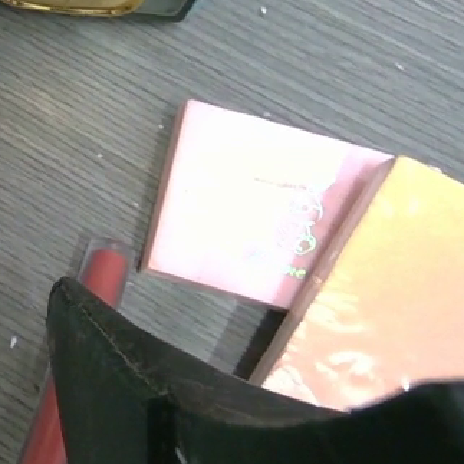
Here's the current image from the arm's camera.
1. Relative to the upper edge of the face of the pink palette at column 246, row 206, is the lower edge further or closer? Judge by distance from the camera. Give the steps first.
Normal (right, down, forward): [0.37, -0.19, -0.91]
Result: Closer.
